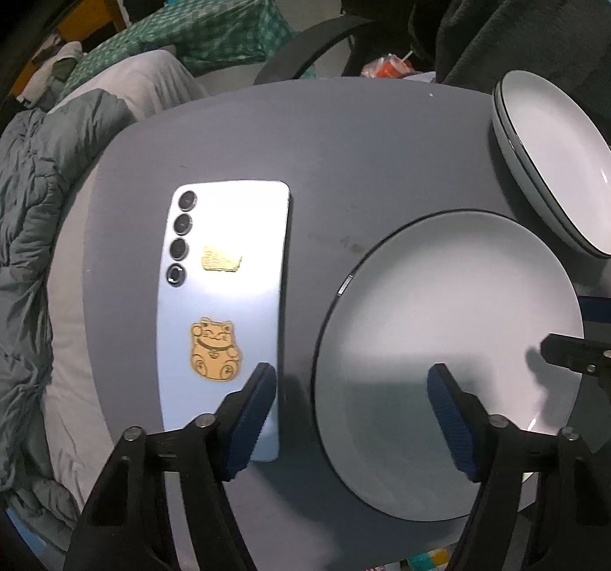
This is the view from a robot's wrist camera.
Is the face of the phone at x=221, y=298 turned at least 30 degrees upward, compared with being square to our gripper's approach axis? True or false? false
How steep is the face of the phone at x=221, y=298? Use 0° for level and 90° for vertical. 1 degree
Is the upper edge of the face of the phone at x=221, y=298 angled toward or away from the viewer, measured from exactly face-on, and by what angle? 4 degrees away from the viewer
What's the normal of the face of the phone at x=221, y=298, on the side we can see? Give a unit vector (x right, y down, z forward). x=-0.03, y=-0.12, z=-0.99
